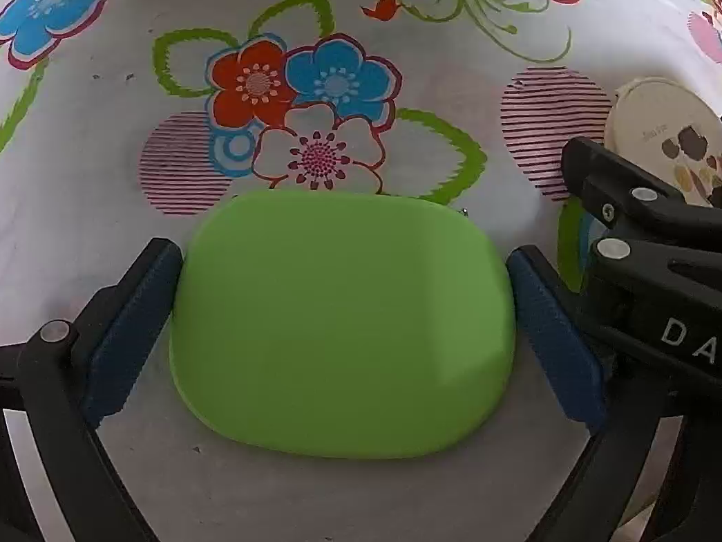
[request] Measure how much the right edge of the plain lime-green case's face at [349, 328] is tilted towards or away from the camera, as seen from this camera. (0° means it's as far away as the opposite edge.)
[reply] away by 1 degree
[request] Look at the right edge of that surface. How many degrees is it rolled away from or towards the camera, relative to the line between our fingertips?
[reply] towards by 1 degree
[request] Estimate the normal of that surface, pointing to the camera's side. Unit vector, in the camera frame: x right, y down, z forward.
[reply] [0.05, -0.18, -0.98]
